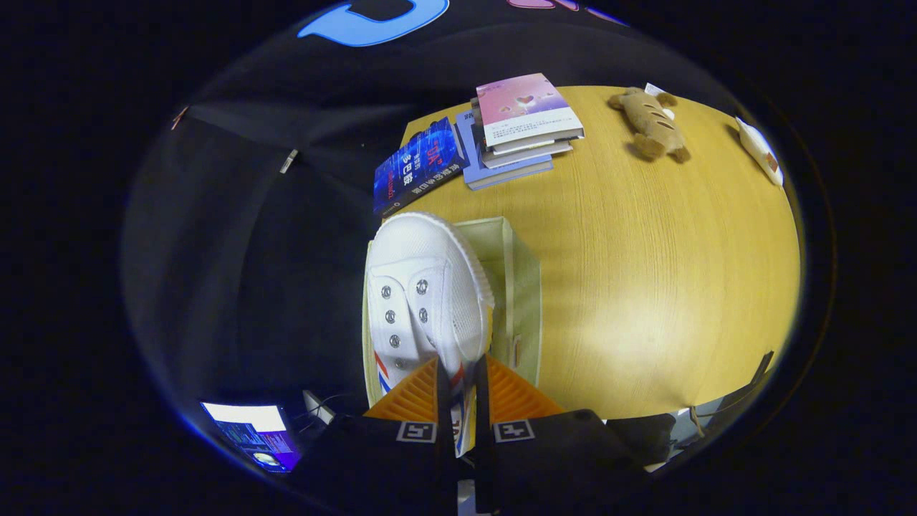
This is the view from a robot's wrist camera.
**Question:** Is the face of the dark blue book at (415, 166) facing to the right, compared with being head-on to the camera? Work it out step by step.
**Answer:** Normal (right, down, forward): x=-0.63, y=-0.13, z=-0.77
Result: No

